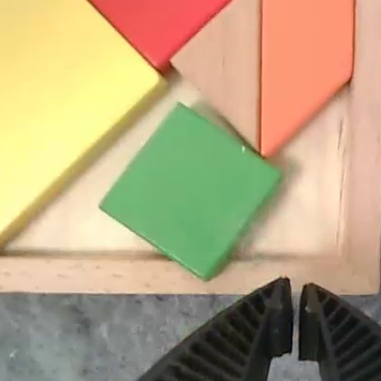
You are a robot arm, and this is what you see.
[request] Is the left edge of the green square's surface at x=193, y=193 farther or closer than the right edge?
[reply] Farther
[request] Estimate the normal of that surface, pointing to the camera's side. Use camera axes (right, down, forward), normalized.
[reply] (-0.23, -0.05, -0.97)
